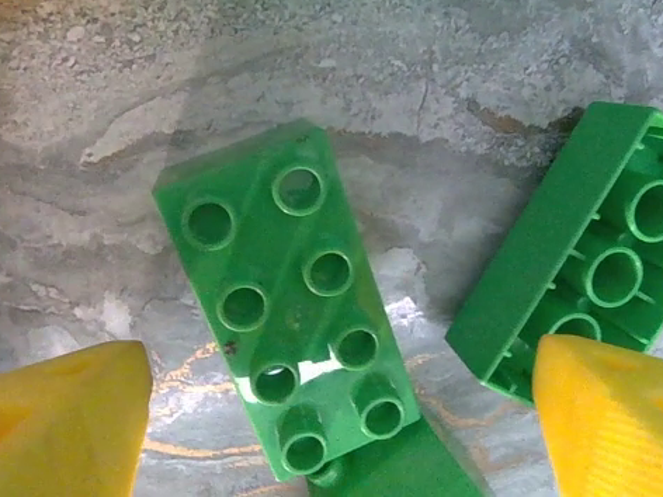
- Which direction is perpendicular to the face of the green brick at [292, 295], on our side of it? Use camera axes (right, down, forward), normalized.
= x=0.22, y=0.34, z=-0.91
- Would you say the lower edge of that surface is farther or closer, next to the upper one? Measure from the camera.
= Farther.
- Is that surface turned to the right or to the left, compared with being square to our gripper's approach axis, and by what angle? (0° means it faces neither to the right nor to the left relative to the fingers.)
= 14 degrees to the right.
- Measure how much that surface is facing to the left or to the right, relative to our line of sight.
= 10 degrees to the right.
